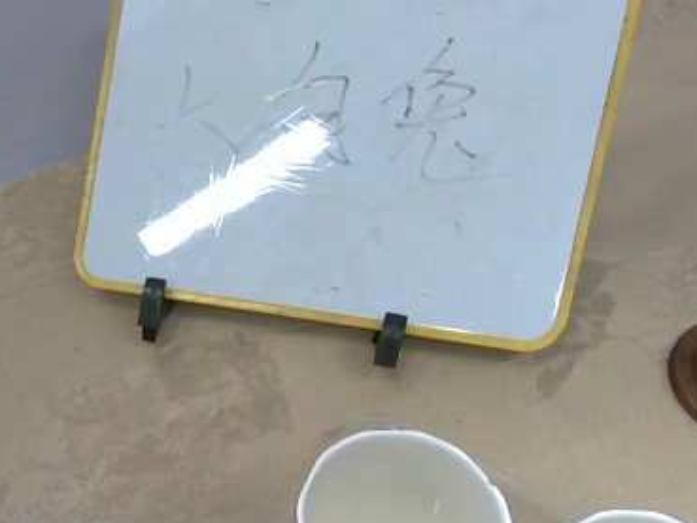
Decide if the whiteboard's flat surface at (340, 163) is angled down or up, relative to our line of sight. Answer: Up.
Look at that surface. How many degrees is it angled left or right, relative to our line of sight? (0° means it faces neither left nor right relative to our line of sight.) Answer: 0 deg.
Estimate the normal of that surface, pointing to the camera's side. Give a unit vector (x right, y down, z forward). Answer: (0.02, -0.18, -0.98)
